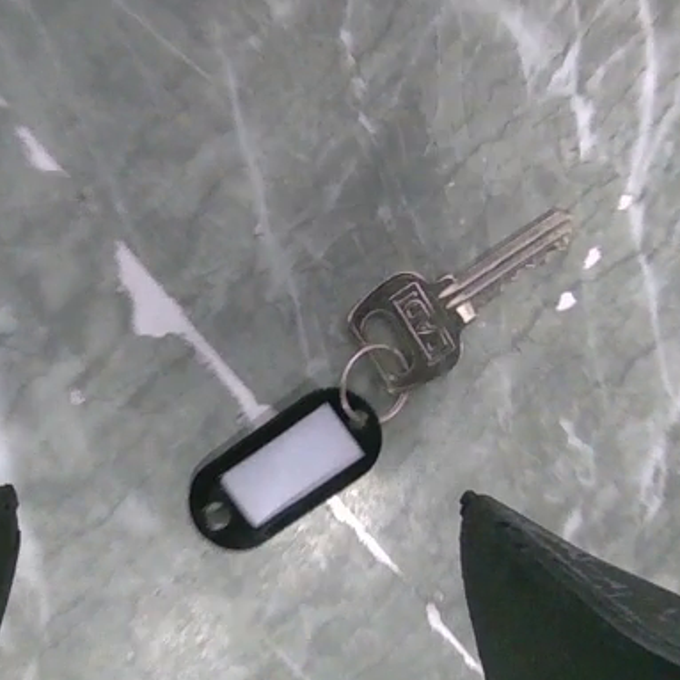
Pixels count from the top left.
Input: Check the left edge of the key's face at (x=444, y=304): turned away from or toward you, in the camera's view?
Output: Toward me.
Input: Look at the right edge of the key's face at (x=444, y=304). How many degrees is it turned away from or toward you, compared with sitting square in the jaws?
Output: 5 degrees away from me.
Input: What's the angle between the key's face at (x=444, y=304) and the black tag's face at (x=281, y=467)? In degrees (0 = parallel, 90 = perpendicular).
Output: 0 degrees.
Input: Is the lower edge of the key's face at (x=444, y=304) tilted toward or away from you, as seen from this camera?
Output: Away from me.
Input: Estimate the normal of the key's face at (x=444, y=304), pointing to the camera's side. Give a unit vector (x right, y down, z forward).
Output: x=0.16, y=0.19, z=-0.97
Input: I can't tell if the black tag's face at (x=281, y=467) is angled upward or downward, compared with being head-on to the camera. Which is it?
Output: Downward.
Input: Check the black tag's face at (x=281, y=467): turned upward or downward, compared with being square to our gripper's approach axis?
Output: Upward.
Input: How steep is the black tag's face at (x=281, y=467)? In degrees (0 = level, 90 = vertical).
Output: 2 degrees.
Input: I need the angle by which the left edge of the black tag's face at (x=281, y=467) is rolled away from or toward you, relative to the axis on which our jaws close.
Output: 5 degrees toward me.
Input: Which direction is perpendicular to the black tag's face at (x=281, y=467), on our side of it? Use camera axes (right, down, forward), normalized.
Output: x=0.17, y=0.19, z=-0.97
